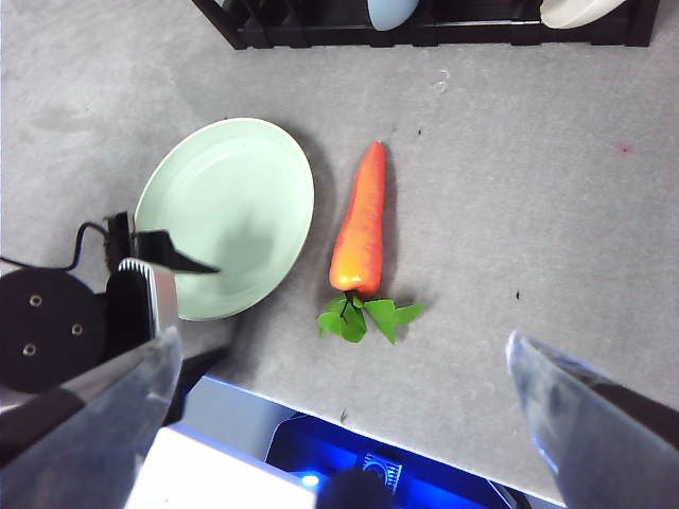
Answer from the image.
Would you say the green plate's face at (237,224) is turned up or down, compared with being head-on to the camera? Up
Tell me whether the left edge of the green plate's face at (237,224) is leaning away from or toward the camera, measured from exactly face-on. Away
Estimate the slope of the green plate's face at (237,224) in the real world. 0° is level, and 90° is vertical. 1 deg
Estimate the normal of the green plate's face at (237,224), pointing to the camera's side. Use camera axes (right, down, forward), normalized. (-0.38, -0.26, -0.89)
